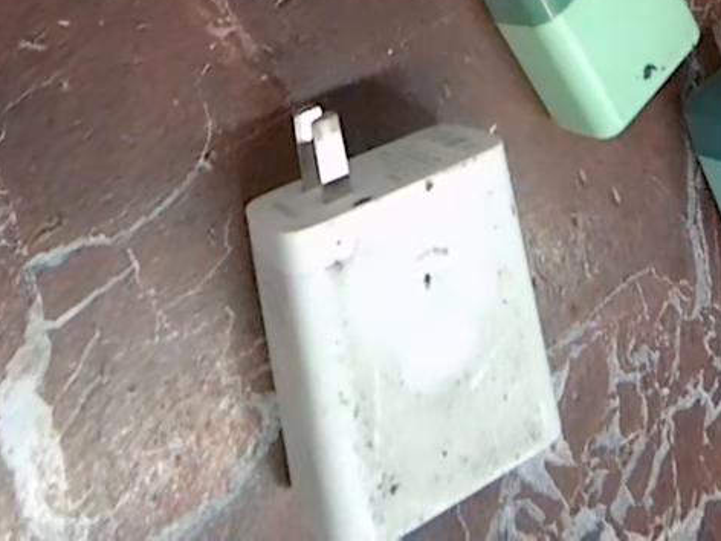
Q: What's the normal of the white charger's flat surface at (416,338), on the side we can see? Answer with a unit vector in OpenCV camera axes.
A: (0.41, 0.22, -0.89)
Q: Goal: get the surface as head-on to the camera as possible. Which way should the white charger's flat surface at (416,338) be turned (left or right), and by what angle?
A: turn it 28 degrees left
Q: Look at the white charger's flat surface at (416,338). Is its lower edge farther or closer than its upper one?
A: farther
